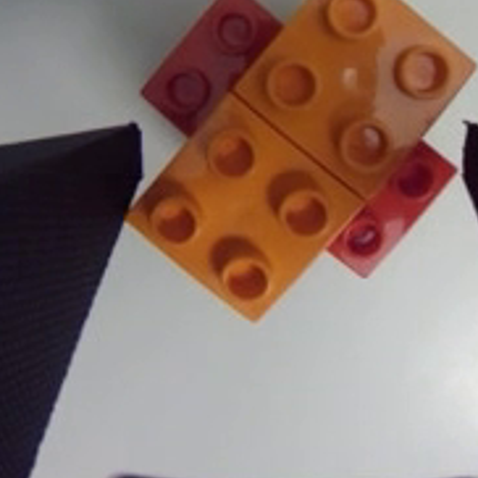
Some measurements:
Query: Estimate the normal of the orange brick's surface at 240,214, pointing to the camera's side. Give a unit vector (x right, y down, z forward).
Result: x=-0.16, y=0.24, z=-0.96
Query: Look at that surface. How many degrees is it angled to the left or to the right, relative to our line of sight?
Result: 9° to the left
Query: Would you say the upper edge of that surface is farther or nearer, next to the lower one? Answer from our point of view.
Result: Nearer
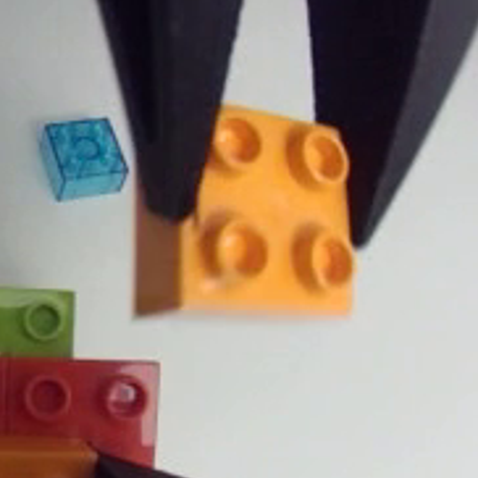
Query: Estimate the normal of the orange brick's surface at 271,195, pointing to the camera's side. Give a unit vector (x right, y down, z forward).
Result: x=0.47, y=-0.22, z=-0.85
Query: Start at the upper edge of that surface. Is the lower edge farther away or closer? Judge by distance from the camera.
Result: Closer
